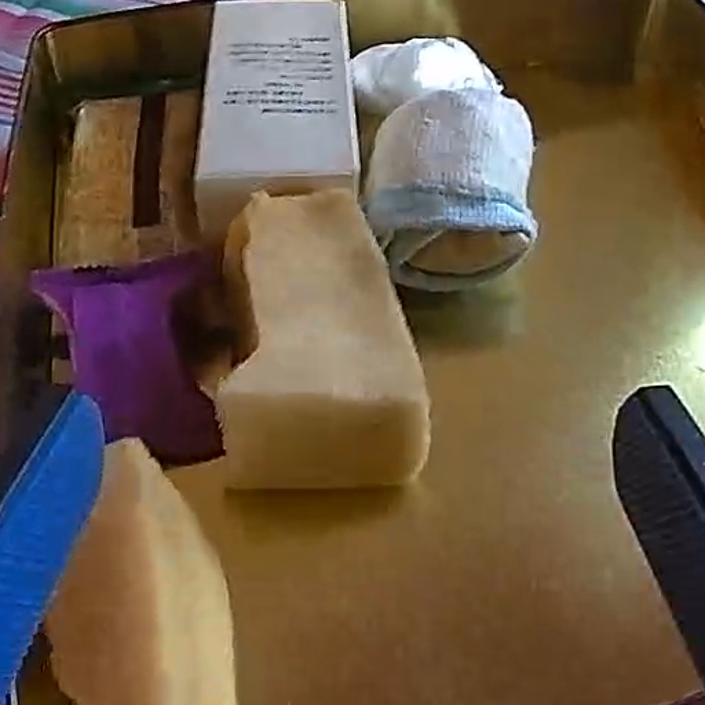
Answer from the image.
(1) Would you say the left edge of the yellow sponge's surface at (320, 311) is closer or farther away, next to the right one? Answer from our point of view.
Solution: closer
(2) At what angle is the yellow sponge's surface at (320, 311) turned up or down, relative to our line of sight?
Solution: up by 33 degrees
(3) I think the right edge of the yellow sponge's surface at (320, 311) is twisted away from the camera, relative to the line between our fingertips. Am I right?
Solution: yes
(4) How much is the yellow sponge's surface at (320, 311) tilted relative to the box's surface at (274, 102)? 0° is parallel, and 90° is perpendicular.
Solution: 10 degrees
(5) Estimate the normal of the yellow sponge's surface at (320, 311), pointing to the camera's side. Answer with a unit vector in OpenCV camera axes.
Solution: x=0.23, y=-0.49, z=-0.84
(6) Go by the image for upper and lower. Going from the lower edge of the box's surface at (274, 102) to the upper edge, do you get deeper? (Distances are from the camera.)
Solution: yes
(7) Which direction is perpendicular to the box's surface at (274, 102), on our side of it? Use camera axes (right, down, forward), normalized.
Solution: x=0.06, y=-0.54, z=-0.84
